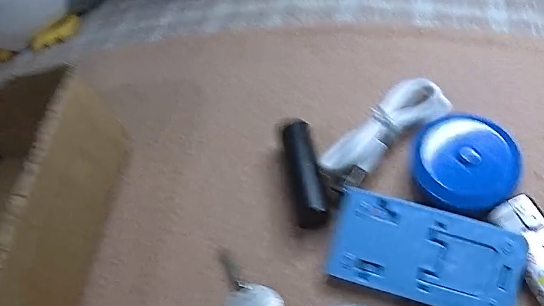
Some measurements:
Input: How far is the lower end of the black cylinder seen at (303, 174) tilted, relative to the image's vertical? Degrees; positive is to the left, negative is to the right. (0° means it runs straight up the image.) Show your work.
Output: Ends: lower (315, 228); upper (292, 121)
Result: -12
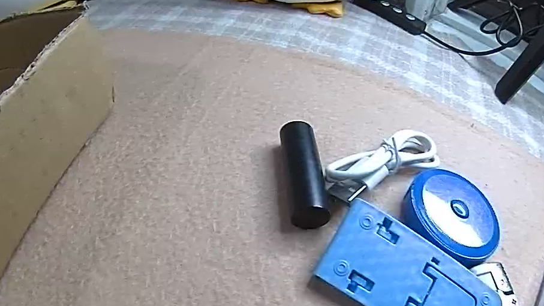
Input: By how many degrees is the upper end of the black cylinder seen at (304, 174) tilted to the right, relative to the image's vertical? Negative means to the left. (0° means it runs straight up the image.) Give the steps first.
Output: Ends: upper (296, 120); lower (312, 228)
Result: -8
